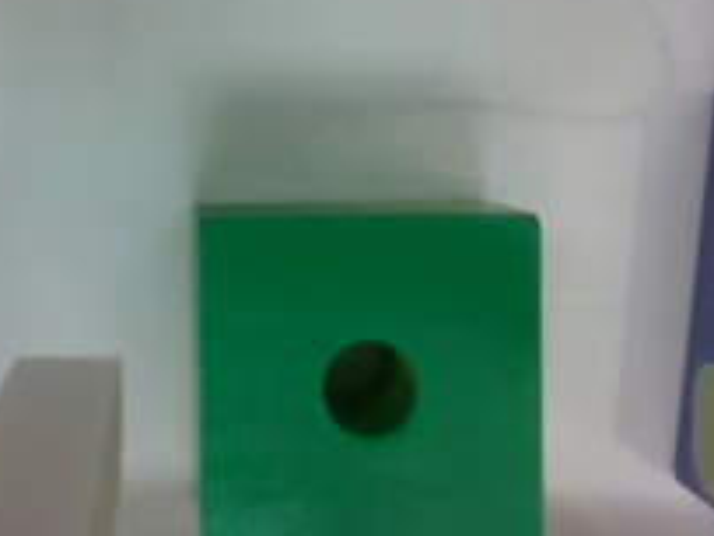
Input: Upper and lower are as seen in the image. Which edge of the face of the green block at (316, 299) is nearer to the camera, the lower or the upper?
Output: Upper.
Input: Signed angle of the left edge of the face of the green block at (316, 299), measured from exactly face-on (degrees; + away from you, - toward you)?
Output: -7
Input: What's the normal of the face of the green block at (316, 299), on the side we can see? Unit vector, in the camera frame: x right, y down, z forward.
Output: [0.16, 0.16, -0.97]
